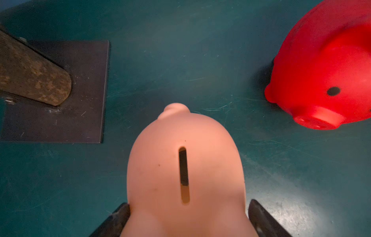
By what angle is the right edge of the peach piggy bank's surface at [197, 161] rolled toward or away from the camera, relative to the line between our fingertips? away from the camera by 1 degree
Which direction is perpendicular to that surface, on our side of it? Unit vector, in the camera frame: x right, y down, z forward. [0.00, -0.36, -0.93]
